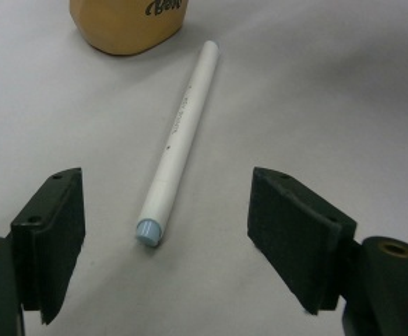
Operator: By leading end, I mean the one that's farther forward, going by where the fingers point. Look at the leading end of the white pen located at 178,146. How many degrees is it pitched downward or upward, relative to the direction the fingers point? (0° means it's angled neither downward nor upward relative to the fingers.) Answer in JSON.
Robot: {"direction": "up", "degrees": 37}
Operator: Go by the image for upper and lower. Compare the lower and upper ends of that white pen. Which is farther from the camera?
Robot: the upper end
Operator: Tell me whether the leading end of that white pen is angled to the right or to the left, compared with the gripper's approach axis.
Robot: right
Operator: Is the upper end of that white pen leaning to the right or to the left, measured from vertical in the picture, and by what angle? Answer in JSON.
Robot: {"direction": "right", "degrees": 20}
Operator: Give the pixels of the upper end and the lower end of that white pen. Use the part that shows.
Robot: 215,42 and 142,244
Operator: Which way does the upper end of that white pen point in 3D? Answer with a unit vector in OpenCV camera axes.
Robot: (0.22, -0.78, 0.59)
